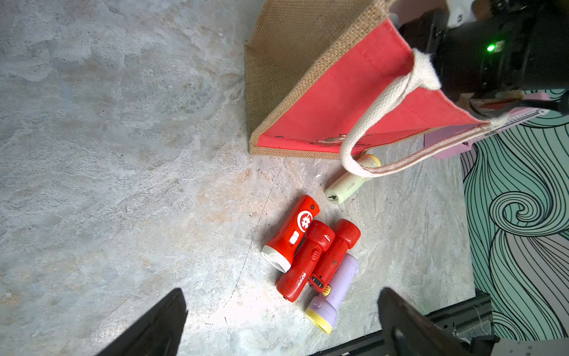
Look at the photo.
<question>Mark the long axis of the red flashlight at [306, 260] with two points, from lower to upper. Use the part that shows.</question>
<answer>[285, 298] and [325, 224]</answer>
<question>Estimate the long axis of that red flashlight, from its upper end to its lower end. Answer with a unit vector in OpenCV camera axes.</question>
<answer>(-0.55, 0.77, -0.33)</answer>
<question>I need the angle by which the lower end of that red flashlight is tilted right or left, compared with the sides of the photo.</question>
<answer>29° left.</answer>
